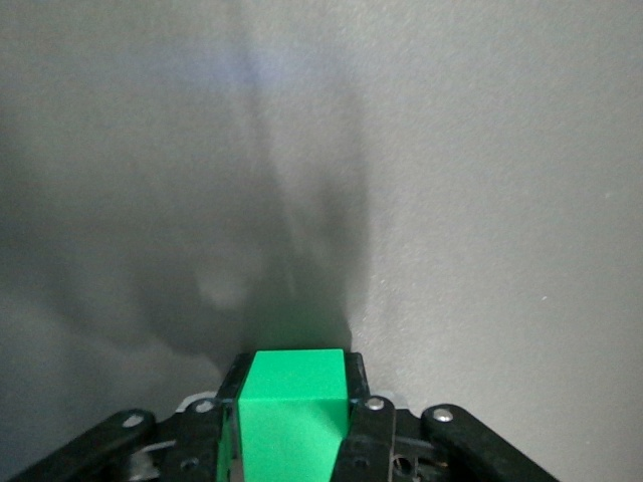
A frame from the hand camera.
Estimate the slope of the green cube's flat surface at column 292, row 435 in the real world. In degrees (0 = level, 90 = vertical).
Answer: 10°
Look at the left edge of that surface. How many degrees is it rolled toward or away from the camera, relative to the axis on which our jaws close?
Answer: 2° toward the camera
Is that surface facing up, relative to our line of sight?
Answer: no
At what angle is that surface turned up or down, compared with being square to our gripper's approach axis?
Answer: 5° down
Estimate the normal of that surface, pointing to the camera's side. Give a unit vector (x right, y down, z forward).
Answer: x=0.03, y=0.16, z=-0.99
